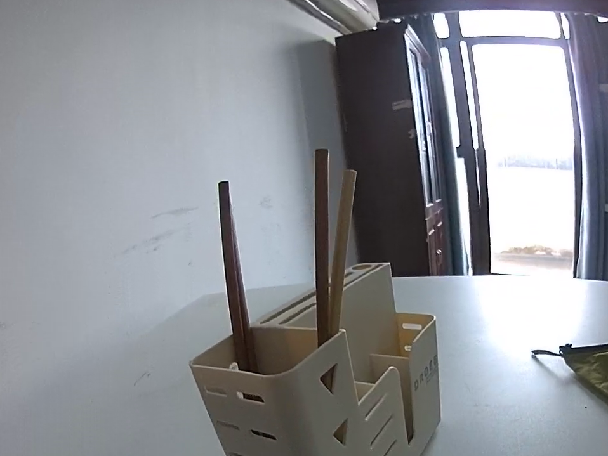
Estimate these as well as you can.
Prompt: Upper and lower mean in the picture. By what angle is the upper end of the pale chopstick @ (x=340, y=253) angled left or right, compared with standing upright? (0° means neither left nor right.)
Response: 15° right

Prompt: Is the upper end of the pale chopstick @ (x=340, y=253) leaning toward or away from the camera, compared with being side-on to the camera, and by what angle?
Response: 7° away from the camera

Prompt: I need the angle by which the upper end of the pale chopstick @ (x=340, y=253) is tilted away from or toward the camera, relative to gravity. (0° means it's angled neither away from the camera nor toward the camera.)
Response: 17° away from the camera

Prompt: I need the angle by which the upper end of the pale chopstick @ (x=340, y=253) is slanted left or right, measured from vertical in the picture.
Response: 6° right

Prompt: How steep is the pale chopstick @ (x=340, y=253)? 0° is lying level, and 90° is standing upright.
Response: 68°

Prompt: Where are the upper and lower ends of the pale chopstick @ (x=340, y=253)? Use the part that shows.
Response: (x=350, y=170) and (x=332, y=337)

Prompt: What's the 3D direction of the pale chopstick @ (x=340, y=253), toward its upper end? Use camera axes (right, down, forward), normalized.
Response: (0.09, -0.98, 0.17)

